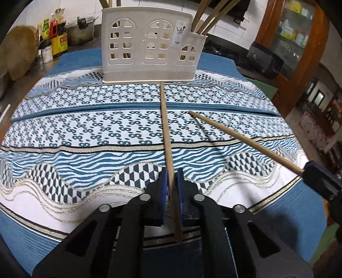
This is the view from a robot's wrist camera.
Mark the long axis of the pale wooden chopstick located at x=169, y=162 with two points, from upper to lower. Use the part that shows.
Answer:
x=161, y=81 and x=179, y=242
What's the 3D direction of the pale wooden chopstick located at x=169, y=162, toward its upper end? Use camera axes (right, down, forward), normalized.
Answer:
[-0.11, -0.81, 0.58]
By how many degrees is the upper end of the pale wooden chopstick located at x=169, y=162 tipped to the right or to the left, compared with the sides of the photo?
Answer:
Left by 7 degrees
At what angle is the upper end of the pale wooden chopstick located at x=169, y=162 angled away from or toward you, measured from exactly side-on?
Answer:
Away by 38 degrees
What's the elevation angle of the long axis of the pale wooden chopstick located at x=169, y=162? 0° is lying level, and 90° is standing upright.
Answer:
1 degree
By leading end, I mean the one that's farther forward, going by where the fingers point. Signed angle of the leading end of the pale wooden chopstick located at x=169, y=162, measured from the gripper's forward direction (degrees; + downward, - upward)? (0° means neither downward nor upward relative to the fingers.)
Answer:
-39
